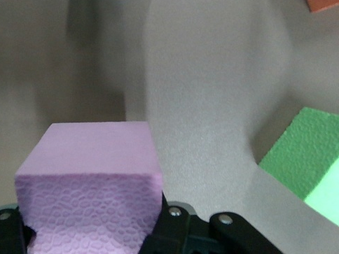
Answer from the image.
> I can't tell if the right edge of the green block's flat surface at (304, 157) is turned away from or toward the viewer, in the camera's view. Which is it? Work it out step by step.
Normal (right, down, forward): [-0.80, -0.54, -0.28]
Result: toward
